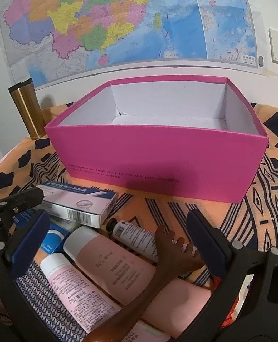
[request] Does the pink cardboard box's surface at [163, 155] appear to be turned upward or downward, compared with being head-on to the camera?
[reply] Down.
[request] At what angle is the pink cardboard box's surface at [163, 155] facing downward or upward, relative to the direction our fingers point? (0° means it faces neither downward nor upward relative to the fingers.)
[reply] Down by 32 deg.
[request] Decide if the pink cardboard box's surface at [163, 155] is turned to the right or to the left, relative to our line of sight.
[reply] Left.
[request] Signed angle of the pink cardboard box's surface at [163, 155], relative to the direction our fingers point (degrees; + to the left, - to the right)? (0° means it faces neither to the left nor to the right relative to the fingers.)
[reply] 27
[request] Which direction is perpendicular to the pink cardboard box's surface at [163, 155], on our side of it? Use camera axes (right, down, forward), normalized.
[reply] [-0.31, 0.69, -0.65]
